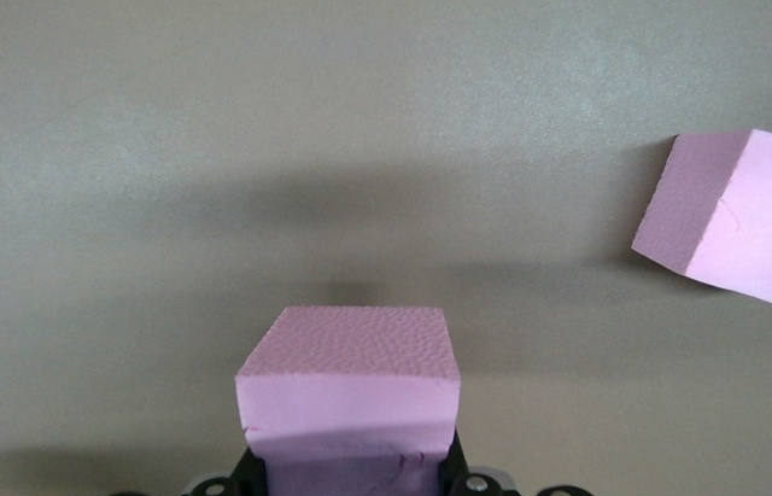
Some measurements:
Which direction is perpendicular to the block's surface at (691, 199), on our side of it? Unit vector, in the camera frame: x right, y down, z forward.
(-0.96, -0.28, 0.07)
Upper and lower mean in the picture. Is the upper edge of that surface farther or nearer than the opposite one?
farther
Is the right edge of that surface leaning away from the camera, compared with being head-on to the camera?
no
